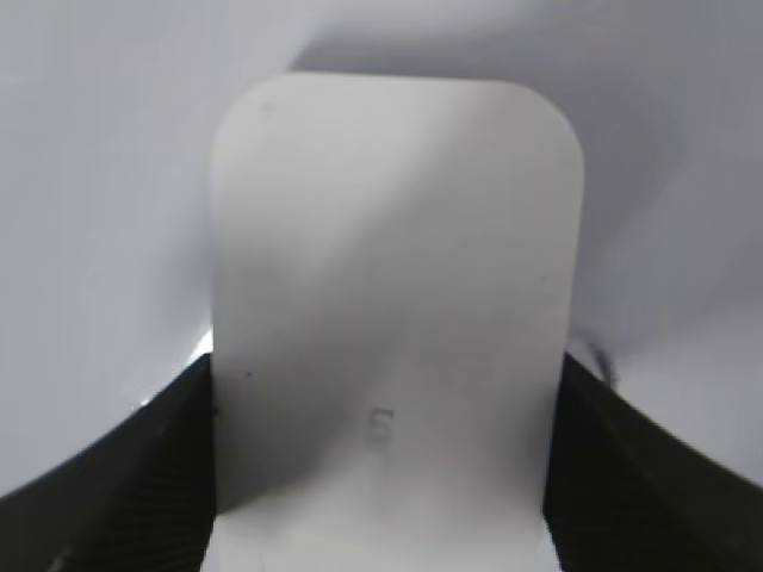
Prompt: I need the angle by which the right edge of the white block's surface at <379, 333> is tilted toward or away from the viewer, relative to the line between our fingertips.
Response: Toward by 5°.

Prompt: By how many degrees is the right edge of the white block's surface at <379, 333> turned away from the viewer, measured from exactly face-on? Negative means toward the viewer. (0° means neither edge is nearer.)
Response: -4

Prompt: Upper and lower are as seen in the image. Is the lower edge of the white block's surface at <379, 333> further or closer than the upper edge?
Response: Further.

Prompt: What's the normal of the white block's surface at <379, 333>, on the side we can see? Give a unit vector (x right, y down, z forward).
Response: x=-0.06, y=0.24, z=-0.97

